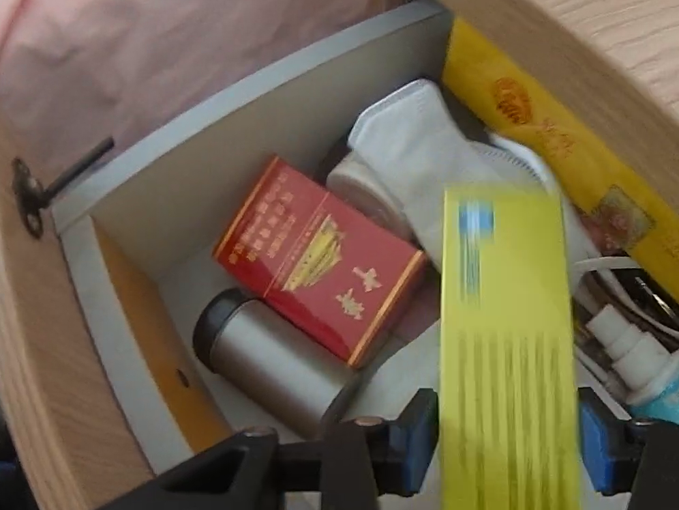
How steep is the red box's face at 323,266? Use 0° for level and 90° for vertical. 14 degrees
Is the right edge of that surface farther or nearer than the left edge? nearer
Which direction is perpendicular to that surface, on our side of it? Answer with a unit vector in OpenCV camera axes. (-0.23, -0.23, -0.95)
